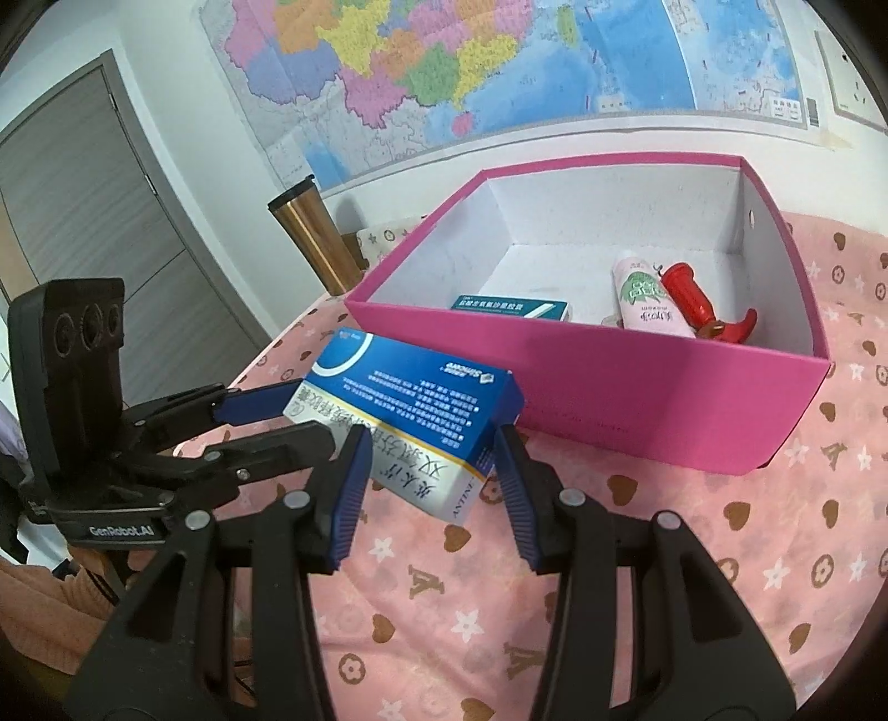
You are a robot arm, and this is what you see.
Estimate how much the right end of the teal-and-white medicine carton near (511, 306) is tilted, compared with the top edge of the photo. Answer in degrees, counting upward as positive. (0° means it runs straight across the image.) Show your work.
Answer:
Ends: right (570, 312); left (451, 301)
Result: -6
